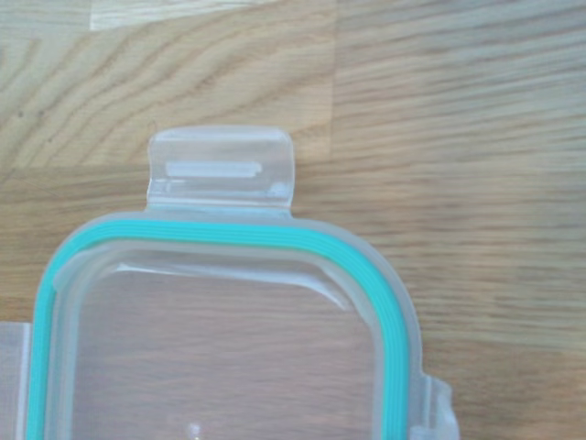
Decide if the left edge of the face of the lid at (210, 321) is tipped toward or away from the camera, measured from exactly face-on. Away from the camera
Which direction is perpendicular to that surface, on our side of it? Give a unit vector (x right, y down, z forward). [-0.40, -0.05, -0.92]
